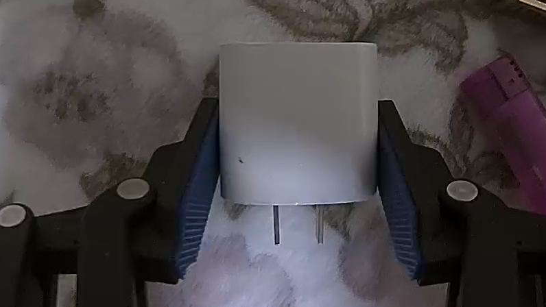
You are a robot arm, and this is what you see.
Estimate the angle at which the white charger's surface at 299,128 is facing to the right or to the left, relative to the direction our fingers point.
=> 2 deg to the left
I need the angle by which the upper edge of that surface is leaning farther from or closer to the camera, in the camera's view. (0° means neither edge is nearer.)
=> 6 deg closer to the camera
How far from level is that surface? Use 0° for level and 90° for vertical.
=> 2 deg
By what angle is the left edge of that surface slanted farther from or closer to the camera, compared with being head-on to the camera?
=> 0 deg
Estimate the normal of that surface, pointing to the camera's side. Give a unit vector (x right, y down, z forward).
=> [-0.06, 0.17, -0.98]
